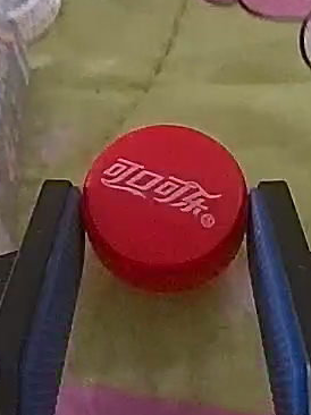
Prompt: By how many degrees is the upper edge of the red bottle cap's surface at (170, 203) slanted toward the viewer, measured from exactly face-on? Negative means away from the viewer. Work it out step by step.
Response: Normal (right, down, forward): (-0.04, -0.37, -0.93)
Result: -22

